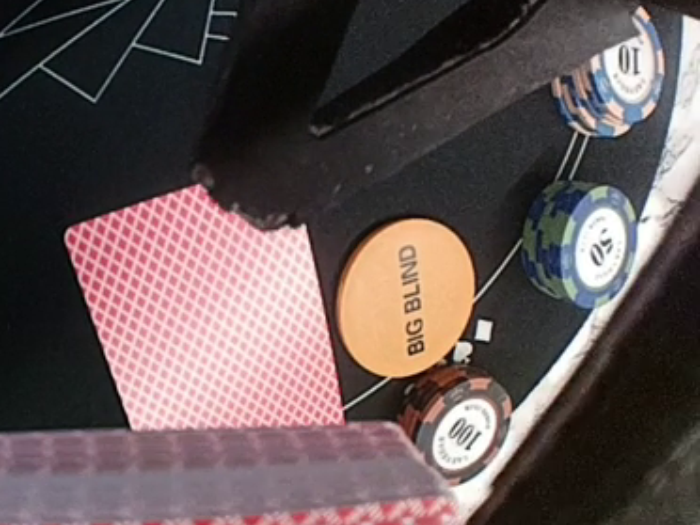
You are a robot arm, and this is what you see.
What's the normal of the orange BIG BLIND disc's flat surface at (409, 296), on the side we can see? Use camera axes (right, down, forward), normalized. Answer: (0.43, 0.22, -0.87)
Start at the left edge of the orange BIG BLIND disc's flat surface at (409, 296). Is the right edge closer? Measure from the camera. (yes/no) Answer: No.
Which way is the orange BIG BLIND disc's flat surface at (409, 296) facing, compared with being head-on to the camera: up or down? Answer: Down.
